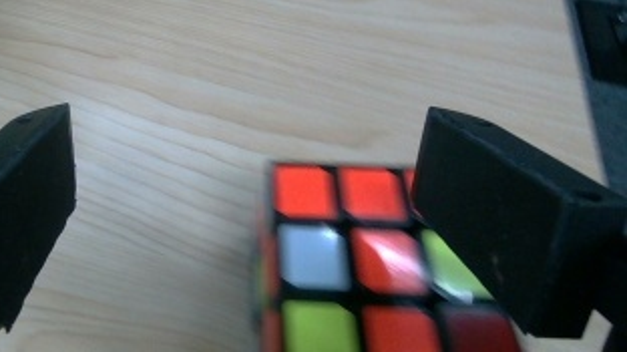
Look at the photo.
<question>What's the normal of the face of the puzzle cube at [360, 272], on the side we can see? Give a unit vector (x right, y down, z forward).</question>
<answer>x=0.22, y=-0.46, z=-0.86</answer>
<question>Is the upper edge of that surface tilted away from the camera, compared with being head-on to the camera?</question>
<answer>Yes</answer>
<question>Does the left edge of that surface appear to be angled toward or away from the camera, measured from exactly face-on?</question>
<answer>Toward</answer>
